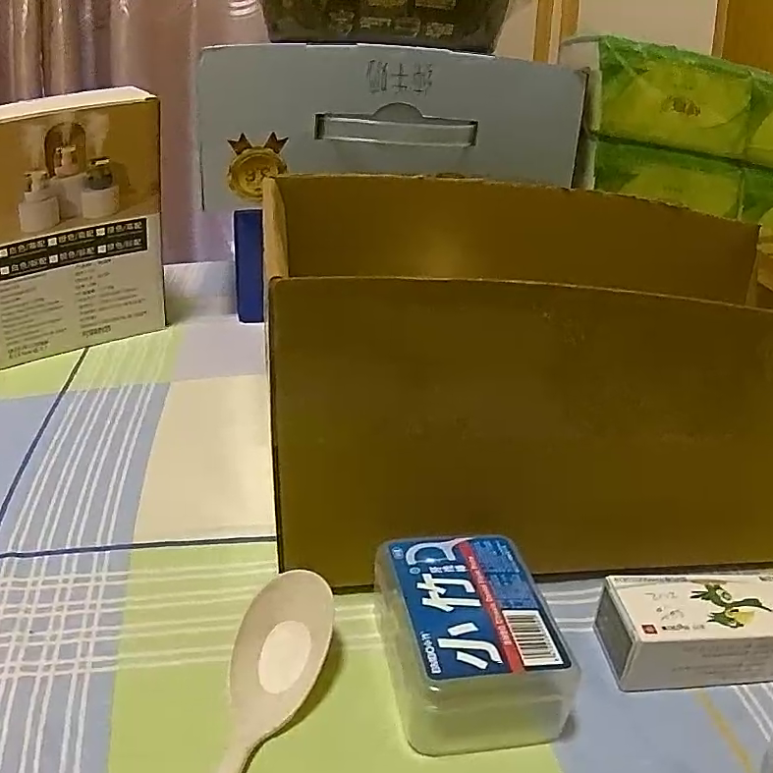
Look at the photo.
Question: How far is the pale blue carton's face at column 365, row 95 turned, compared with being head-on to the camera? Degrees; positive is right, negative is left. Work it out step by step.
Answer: Normal (right, down, forward): [0.16, 0.42, -0.90]
Result: 8

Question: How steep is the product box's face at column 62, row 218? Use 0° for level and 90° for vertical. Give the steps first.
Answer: Normal (right, down, forward): [0.53, 0.39, -0.75]
Up: [0.06, -0.90, -0.42]
Result: 90 deg

